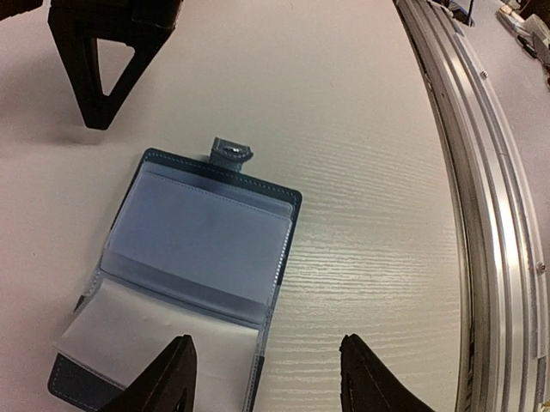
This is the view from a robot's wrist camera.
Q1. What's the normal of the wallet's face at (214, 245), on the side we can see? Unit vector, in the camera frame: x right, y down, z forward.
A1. (0.19, -0.32, -0.93)

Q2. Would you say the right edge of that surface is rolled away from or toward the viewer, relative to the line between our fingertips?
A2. away

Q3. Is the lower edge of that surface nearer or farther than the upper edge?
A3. nearer

